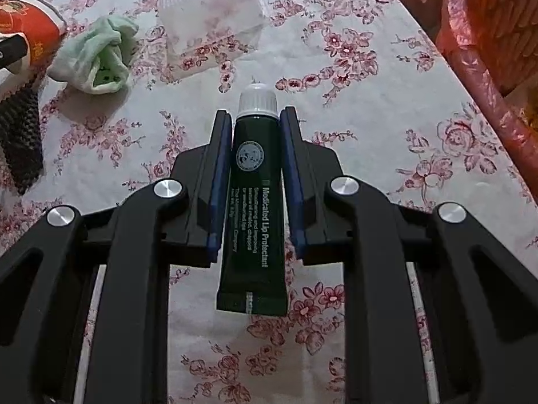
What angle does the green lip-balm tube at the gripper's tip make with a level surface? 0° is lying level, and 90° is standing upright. 0 deg
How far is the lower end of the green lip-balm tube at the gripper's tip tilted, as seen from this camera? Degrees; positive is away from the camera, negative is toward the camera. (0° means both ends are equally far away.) -22
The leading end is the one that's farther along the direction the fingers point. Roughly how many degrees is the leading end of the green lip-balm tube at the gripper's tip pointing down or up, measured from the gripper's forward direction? up by 28 deg
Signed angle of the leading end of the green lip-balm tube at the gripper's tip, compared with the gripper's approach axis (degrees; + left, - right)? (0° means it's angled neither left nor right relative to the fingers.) -1
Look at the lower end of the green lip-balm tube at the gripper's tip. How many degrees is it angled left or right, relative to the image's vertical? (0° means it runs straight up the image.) left by 1 deg
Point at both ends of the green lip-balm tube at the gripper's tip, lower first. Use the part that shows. x=253, y=315 and x=259, y=83
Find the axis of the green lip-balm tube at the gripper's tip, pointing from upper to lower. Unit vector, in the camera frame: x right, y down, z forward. (0.00, 0.94, -0.34)
